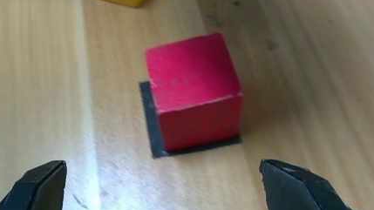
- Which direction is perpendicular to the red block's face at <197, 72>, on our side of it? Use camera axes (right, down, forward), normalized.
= x=0.01, y=-0.51, z=-0.86
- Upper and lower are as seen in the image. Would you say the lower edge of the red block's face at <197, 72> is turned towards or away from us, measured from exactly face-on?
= towards
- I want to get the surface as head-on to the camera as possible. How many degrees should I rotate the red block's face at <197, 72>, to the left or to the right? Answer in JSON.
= {"turn": "left", "degrees": 2}
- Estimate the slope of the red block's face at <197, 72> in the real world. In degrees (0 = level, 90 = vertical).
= 5°
